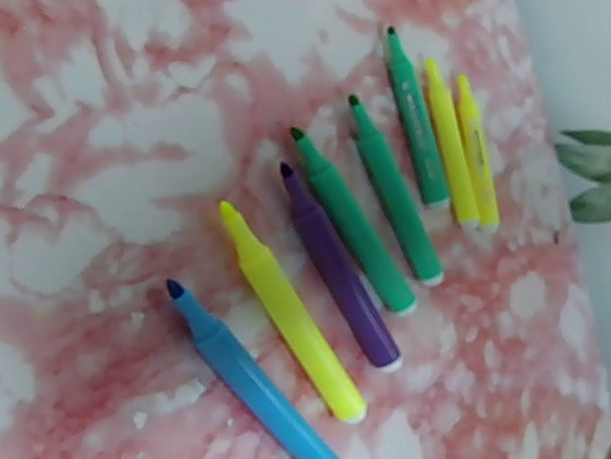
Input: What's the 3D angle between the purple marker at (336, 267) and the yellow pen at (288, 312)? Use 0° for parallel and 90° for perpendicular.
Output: 3 degrees.
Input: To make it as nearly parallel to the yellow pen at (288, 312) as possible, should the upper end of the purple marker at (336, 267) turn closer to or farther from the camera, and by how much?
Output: Turn it 3 degrees closer to the camera.
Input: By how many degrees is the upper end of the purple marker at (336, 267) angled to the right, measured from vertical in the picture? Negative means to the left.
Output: -27
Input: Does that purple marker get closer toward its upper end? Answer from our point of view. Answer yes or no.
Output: Yes.
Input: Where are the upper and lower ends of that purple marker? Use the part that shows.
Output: (283, 163) and (390, 370)
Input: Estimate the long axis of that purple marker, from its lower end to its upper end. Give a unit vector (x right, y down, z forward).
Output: x=-0.45, y=-0.86, z=-0.24
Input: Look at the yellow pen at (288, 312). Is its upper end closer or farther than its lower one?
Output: Closer.
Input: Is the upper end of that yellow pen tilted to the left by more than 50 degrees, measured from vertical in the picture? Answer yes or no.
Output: No.
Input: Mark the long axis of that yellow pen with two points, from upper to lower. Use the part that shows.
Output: (222, 202) and (357, 422)
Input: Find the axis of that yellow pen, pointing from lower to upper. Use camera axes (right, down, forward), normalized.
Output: x=-0.47, y=-0.83, z=-0.29
